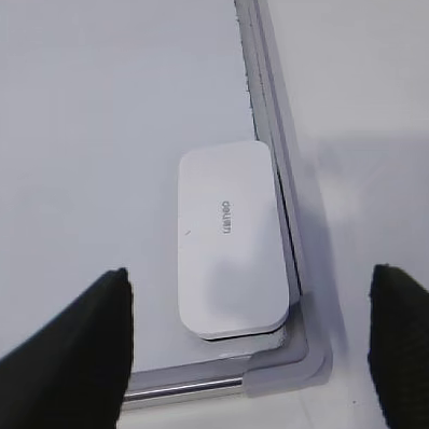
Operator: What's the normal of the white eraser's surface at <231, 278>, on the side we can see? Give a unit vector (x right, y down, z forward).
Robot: [-0.16, -0.55, -0.82]
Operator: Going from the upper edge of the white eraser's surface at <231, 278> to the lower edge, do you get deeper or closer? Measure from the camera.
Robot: Closer.
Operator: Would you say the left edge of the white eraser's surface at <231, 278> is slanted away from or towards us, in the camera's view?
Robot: Away from us.
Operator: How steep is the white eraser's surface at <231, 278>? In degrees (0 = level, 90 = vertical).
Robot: 0 degrees.
